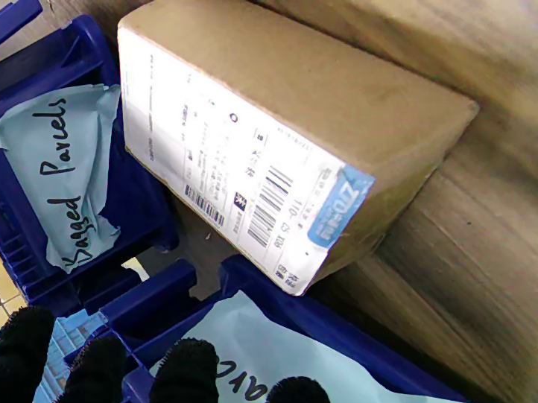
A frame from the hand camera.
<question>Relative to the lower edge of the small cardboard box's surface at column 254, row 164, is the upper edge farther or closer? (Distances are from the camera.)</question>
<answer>closer</answer>
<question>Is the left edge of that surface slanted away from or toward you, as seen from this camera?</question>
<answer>away</answer>
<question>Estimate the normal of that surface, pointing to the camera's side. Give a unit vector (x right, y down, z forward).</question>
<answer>(-0.68, 0.42, -0.60)</answer>
